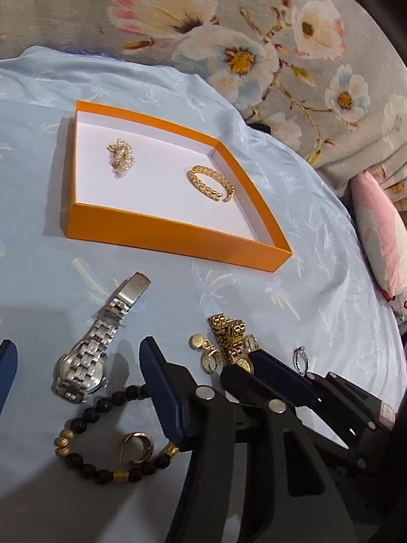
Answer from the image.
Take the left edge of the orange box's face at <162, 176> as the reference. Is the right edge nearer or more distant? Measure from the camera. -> more distant
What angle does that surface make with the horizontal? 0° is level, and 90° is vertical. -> 2 deg
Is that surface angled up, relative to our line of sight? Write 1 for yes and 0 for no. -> 1
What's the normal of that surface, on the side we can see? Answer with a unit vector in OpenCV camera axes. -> (0.54, -0.54, -0.65)
